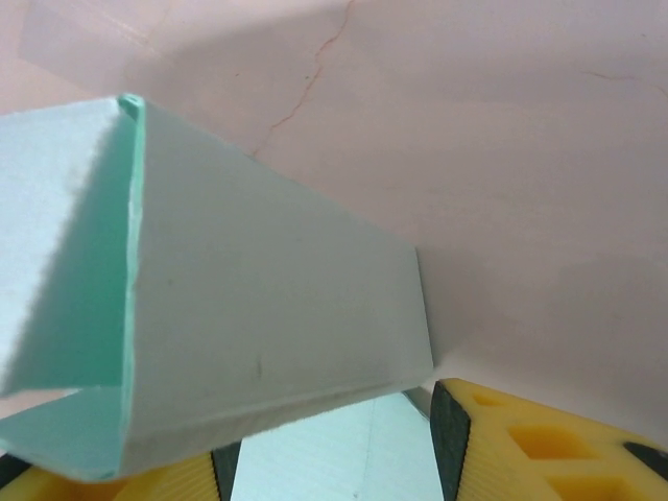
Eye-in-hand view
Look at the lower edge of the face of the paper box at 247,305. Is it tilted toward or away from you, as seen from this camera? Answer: Toward
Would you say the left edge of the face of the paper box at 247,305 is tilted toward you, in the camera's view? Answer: Yes
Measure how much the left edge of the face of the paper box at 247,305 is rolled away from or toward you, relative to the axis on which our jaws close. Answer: Toward by 58 degrees
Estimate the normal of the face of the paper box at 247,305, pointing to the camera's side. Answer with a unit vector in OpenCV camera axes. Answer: [0.85, -0.20, -0.48]
